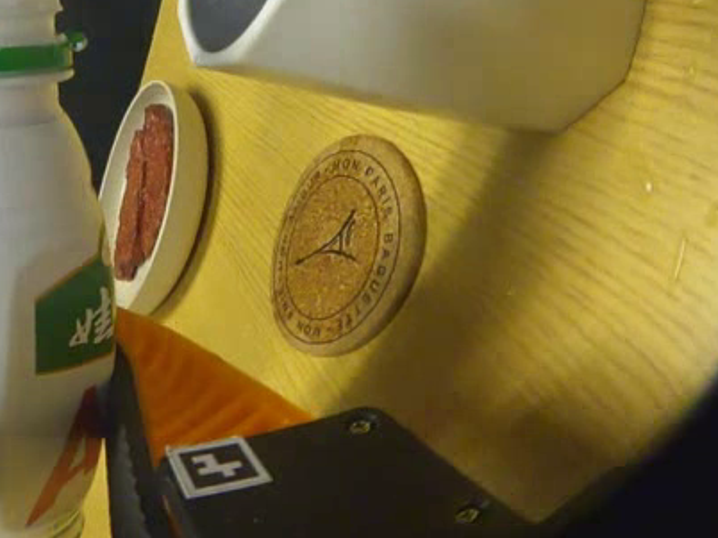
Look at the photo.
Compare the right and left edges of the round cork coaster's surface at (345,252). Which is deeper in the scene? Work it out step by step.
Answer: Normal (right, down, forward): [-0.82, -0.10, -0.57]
Result: Left
